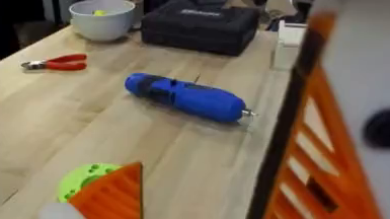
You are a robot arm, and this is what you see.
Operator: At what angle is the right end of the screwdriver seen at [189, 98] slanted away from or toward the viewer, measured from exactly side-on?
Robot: toward the viewer by 28°
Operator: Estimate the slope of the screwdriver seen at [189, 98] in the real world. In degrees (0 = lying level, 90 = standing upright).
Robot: 2°
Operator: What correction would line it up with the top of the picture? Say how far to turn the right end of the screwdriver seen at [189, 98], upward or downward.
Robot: turn it upward by 15°
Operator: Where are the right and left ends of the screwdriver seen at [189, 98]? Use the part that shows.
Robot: [255, 115] and [125, 81]
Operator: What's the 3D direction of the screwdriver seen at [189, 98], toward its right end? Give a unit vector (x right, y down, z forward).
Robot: [0.86, 0.25, -0.44]
